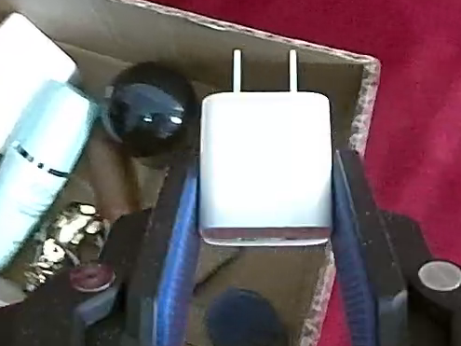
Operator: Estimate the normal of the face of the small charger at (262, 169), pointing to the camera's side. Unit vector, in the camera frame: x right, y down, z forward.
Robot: [-0.05, -0.23, -0.97]
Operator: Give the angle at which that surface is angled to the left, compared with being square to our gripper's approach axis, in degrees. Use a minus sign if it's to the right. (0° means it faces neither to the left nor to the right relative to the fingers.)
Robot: -1
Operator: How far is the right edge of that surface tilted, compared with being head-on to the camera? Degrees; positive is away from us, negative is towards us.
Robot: 0
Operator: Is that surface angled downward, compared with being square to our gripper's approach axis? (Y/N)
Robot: N
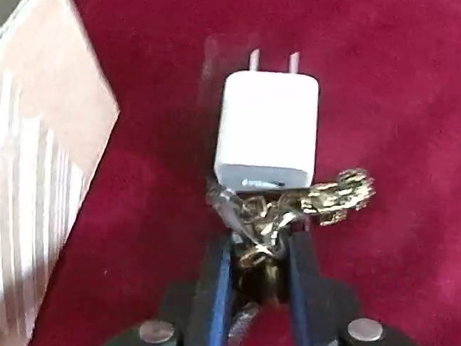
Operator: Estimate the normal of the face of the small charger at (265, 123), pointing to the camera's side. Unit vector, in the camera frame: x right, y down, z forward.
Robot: [-0.09, -0.29, -0.95]
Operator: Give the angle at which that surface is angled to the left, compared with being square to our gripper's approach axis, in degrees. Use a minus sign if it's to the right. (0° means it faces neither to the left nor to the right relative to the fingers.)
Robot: 2
